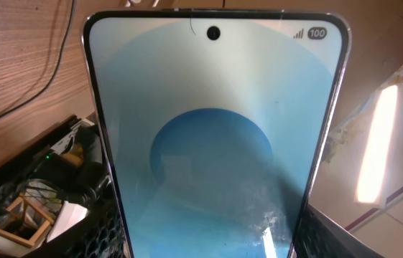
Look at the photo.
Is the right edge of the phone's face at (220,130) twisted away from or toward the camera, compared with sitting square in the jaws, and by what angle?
1 degree toward
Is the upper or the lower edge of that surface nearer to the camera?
upper
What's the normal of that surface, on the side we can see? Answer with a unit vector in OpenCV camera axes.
[-0.06, 0.40, -0.91]
